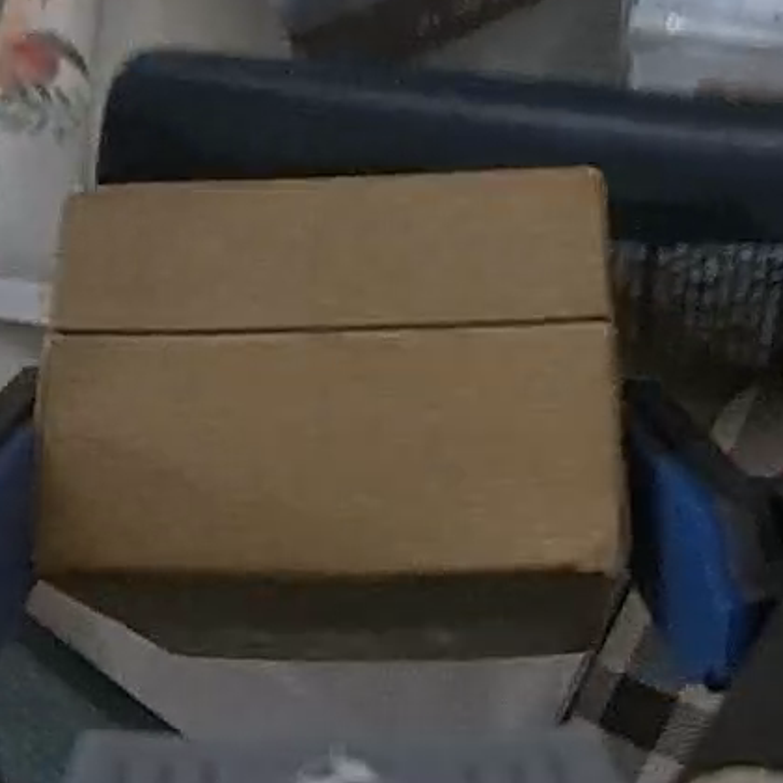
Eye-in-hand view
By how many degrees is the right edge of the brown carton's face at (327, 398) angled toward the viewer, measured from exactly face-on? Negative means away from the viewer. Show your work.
Normal (right, down, forward): [-0.09, -0.33, -0.94]
Result: 8
